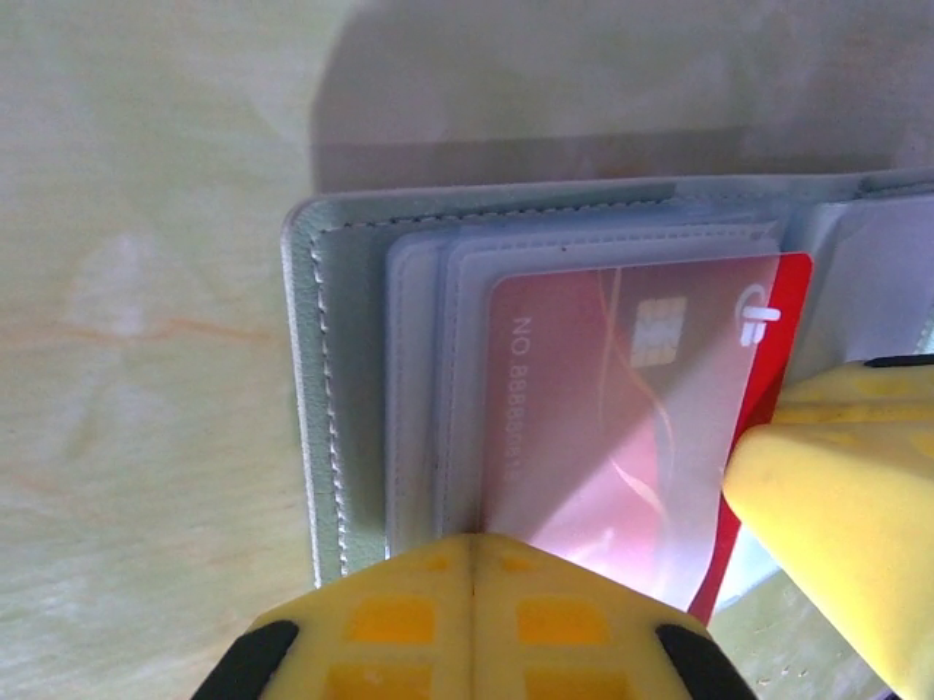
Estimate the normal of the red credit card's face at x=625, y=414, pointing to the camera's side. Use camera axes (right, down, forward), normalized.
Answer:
[0.35, 0.38, -0.86]
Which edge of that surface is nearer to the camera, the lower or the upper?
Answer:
the upper edge
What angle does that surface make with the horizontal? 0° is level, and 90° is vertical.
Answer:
9°
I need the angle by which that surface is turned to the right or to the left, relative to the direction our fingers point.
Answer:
to the right by 22°
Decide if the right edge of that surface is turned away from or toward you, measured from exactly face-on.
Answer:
away from me
